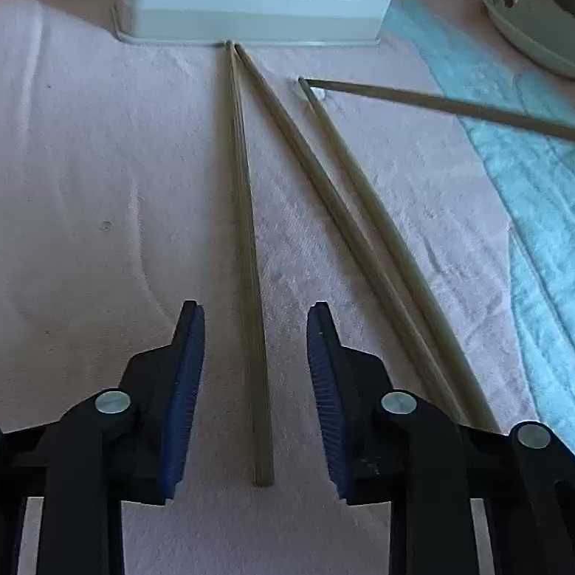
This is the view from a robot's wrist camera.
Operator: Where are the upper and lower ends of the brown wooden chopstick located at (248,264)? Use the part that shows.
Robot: (231,41) and (266,485)
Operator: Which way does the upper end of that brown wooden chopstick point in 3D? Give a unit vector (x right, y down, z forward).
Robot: (-0.11, -0.87, 0.48)
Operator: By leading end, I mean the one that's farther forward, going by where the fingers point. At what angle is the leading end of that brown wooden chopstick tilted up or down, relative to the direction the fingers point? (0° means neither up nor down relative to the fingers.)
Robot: 35 degrees up.
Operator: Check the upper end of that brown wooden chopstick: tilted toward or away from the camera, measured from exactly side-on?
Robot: Away.
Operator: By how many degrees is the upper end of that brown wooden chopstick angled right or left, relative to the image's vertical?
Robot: 4 degrees left.
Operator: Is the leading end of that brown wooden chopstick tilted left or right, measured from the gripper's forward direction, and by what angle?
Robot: 5 degrees left.
